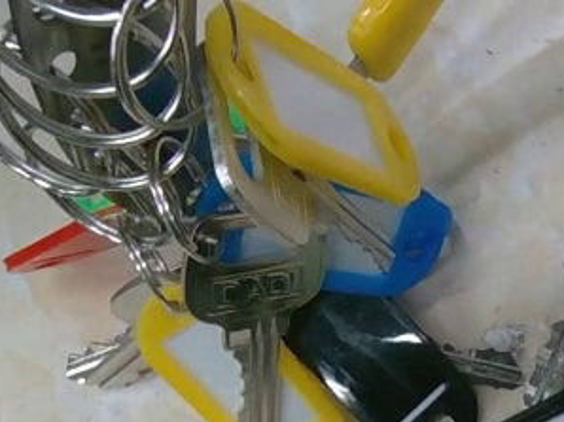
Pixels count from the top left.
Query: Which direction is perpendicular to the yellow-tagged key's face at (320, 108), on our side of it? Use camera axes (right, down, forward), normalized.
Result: x=0.57, y=-0.53, z=-0.63
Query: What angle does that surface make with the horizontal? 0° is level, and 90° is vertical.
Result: 58°
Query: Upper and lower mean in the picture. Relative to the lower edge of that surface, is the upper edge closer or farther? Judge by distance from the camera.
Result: farther
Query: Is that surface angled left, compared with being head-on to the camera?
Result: no
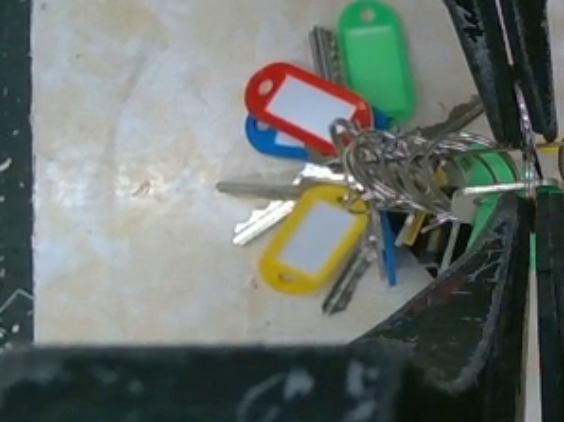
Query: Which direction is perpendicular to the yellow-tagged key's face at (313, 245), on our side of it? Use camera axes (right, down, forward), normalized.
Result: x=-0.02, y=0.01, z=-1.00
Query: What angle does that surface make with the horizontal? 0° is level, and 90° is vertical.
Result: 3°
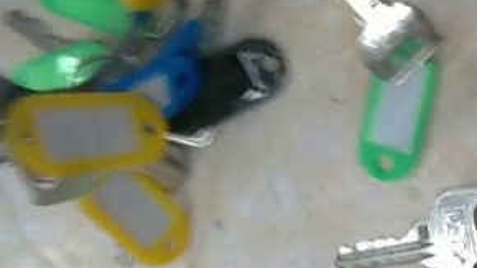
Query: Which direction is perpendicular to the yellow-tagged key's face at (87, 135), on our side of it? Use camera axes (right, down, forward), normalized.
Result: x=0.79, y=0.04, z=-0.62
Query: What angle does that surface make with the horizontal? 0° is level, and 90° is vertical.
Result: 83°
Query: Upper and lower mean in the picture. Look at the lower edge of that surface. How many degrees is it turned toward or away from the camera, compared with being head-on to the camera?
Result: away from the camera by 3°
